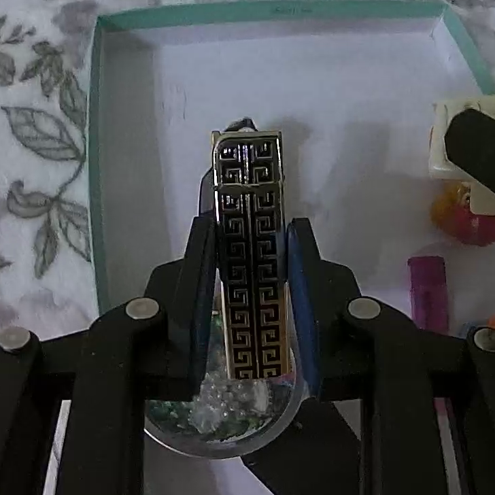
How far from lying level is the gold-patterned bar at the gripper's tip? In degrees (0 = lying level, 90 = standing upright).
25°.
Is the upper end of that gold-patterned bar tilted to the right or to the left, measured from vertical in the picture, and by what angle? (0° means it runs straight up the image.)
4° to the left.
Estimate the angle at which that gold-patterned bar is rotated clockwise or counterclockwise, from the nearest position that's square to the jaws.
4° counterclockwise.
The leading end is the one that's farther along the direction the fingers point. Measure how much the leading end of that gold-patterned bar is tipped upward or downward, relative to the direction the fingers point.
70° upward.
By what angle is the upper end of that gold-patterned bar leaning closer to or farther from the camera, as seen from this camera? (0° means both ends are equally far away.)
15° closer to the camera.
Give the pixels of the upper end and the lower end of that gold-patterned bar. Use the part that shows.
column 244, row 129 and column 261, row 379
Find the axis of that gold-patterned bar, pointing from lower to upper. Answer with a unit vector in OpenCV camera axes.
(-0.07, -0.97, -0.22)
